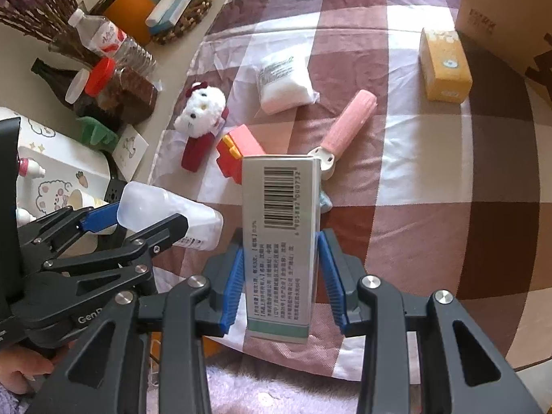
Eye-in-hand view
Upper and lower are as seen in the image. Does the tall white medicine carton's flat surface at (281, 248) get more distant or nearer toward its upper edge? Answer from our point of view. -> Nearer
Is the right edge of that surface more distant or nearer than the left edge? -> Nearer
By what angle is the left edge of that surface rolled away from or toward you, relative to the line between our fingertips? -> Away by 13°
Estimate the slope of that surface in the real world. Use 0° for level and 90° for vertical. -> 18°
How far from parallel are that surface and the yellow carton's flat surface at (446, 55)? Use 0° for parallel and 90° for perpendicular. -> 18°
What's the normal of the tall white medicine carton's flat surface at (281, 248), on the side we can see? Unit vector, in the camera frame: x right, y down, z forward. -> [-0.25, 0.16, -0.96]
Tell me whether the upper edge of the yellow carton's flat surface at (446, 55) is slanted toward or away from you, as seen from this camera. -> Away
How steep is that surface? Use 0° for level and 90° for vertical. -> 1°
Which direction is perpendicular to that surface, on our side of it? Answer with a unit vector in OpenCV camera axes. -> [-0.34, -0.13, -0.93]
